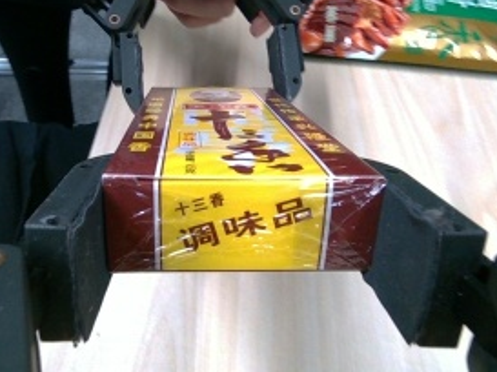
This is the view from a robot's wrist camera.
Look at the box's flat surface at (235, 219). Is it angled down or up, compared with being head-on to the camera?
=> Down
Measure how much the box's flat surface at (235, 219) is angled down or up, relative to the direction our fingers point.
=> Up by 3°
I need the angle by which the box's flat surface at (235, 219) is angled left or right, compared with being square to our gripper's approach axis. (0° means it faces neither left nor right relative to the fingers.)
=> Right by 2°
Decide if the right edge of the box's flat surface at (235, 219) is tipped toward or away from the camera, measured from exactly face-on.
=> Away from the camera
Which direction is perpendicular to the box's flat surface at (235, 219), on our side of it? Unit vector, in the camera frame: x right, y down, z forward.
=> x=0.16, y=0.33, z=-0.93
